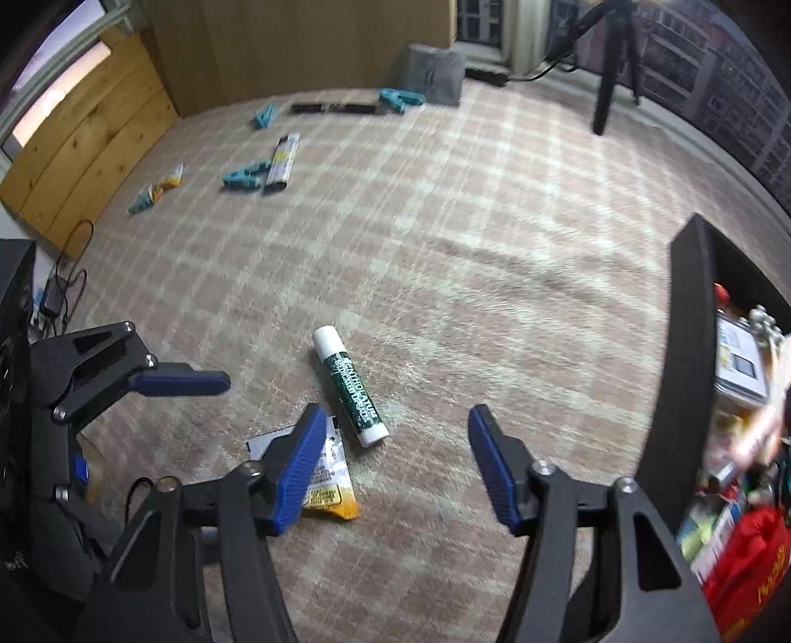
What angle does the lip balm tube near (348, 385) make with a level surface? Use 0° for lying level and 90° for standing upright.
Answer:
1 deg
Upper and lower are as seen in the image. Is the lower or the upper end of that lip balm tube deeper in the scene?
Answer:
upper
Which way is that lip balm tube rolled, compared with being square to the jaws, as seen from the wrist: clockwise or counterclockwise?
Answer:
CCW
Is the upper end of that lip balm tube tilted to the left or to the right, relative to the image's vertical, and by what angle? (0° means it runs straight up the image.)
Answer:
left by 26 deg
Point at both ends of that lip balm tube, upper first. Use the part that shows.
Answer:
(320, 326) and (378, 443)
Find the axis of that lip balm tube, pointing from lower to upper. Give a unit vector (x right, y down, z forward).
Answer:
x=-0.47, y=-0.79, z=0.40
